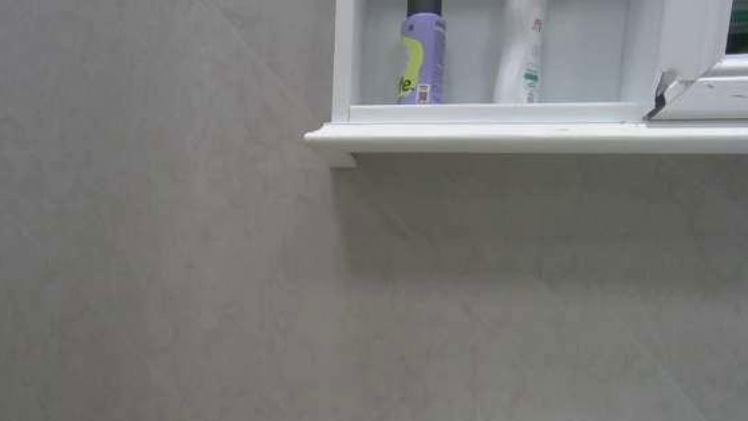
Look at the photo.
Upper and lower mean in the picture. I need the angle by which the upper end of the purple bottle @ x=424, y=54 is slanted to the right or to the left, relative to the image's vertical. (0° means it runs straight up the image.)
4° to the right
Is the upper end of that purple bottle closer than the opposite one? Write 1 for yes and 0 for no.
0
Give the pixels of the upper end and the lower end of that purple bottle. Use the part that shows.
x=428, y=0 and x=420, y=104
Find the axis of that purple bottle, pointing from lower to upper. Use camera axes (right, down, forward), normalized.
(0.06, -0.99, 0.13)
